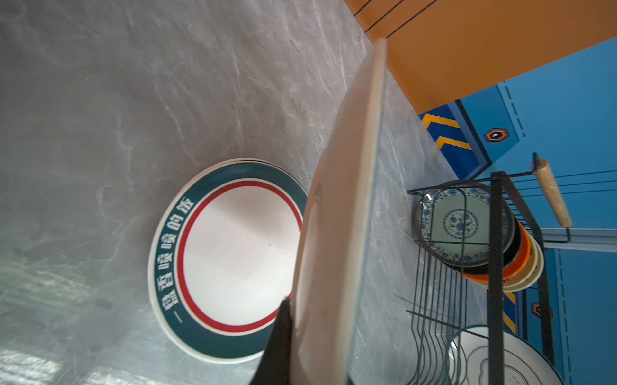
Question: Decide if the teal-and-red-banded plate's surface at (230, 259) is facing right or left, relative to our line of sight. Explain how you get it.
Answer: Normal (right, down, forward): (0.59, -0.11, -0.80)
Result: right

